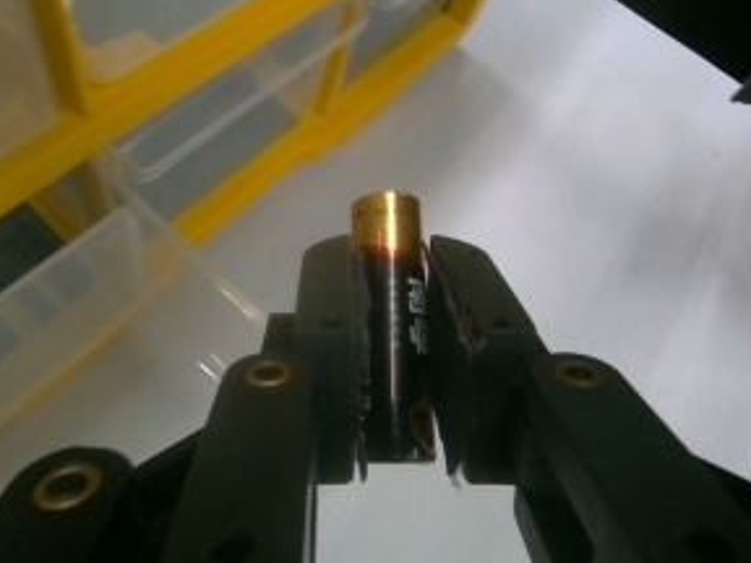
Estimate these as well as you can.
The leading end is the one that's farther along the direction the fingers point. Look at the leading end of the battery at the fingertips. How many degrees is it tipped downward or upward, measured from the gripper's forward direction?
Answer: 40° up
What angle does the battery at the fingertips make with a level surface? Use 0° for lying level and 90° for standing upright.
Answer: 6°
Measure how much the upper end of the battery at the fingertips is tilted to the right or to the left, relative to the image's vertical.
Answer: 3° left
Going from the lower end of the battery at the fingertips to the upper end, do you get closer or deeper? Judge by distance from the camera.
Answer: deeper
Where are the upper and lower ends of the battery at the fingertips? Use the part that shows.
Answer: <385, 191> and <401, 460>
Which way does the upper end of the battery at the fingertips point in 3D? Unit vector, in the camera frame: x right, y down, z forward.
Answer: [-0.03, -0.87, 0.49]
